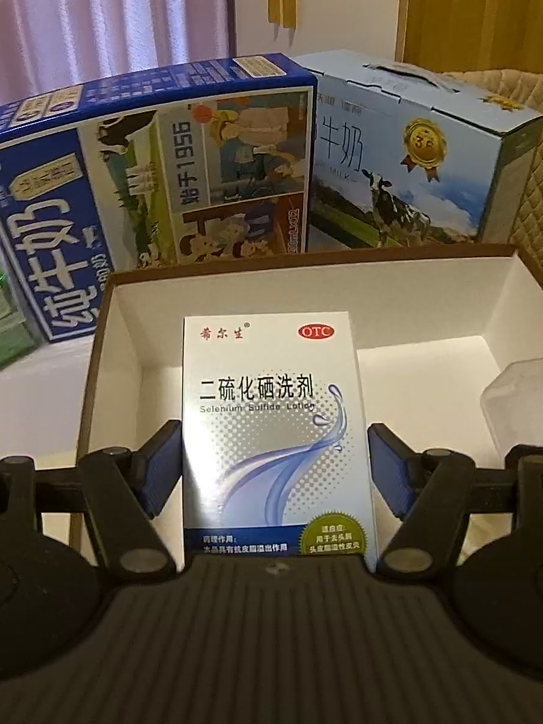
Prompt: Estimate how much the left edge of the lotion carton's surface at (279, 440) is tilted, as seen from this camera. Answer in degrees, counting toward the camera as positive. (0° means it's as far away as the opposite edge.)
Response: 3

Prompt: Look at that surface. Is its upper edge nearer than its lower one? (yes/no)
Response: no

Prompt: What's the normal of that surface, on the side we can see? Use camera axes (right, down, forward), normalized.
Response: [0.04, -0.39, -0.92]

